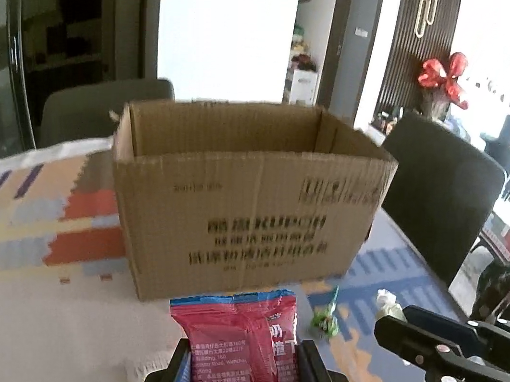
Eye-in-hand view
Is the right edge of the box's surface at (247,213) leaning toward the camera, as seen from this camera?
no
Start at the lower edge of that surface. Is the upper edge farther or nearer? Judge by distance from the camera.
nearer
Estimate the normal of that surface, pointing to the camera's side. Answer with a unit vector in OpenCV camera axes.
(0.25, 0.55, -0.79)
